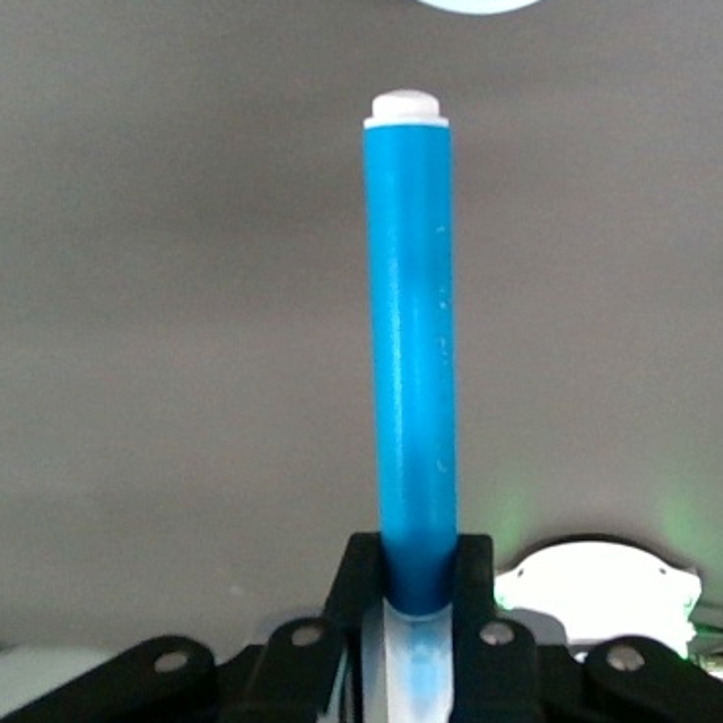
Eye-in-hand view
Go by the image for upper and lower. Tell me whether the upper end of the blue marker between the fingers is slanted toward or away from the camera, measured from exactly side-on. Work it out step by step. Ends: upper (406, 90); lower (421, 616)
Axis, lower to upper (right, down, forward): (-0.04, -0.97, -0.24)
Result: toward the camera
